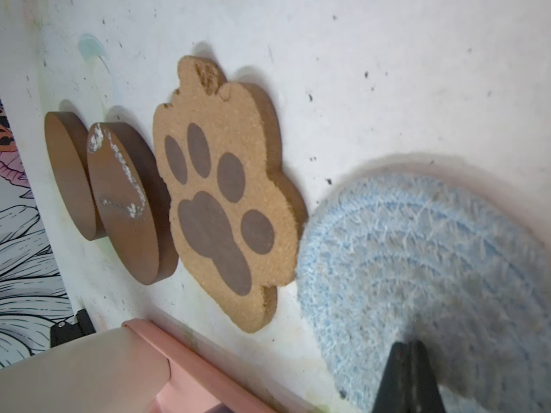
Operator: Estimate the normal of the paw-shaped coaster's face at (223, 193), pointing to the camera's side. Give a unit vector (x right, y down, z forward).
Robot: (-0.81, 0.26, -0.53)
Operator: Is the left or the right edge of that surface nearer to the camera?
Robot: right
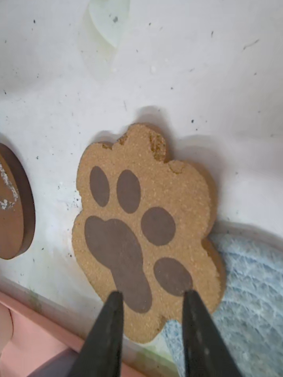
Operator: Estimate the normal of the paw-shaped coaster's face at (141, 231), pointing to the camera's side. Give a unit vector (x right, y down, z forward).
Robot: (-0.62, 0.24, -0.74)
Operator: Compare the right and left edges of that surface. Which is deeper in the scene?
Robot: left
